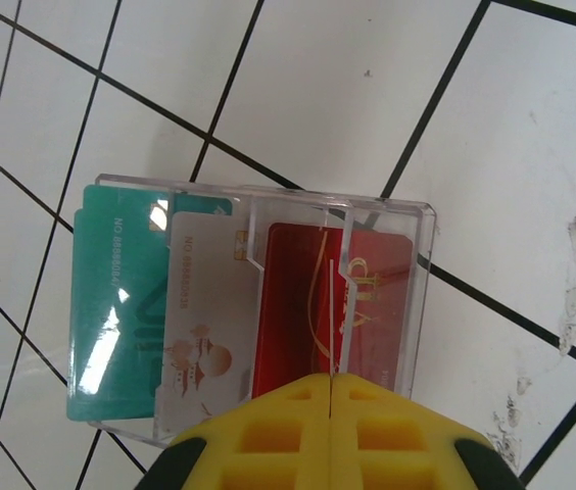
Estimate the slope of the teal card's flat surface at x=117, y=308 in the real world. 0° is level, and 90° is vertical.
37 deg

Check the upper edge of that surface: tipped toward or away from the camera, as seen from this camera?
Toward the camera

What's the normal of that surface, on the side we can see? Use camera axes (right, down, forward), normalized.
(0.09, 0.12, -0.99)

